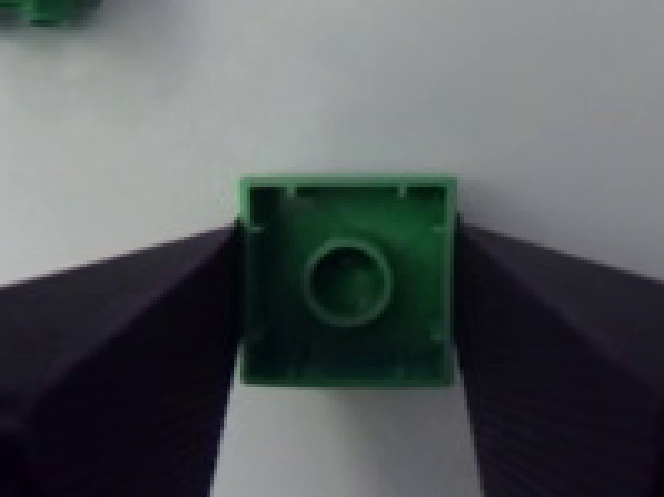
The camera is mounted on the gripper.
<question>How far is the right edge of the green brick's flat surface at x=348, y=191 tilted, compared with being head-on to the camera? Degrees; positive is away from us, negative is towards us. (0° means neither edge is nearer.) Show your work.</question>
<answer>Normal (right, down, forward): [-0.06, 0.17, -0.98]
Result: -2</answer>
